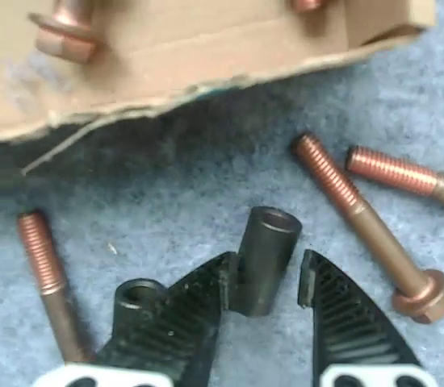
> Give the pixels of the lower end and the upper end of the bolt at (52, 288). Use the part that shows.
(78, 365) and (28, 213)
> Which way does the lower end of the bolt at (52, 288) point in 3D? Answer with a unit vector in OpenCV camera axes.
[0.22, 0.97, 0.14]
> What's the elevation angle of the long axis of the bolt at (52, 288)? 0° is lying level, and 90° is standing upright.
6 degrees
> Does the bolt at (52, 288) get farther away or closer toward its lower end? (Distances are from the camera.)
Farther away
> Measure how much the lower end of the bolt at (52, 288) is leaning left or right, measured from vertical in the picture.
Right by 18 degrees
